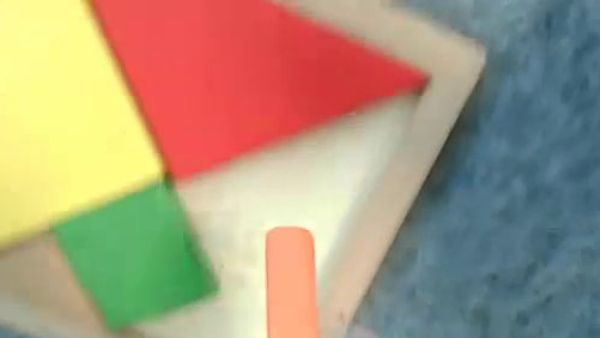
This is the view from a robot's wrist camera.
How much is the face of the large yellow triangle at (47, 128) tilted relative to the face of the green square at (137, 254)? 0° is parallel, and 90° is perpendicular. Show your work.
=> Normal (right, down, forward): [-0.07, 0.18, -0.98]
Other normal: [-0.07, 0.20, -0.98]
Result: 1 degree
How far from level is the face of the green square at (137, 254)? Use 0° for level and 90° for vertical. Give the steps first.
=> Normal (right, down, forward): [-0.07, 0.20, -0.98]
Up: [-0.01, 0.20, -0.98]
Result: 4 degrees
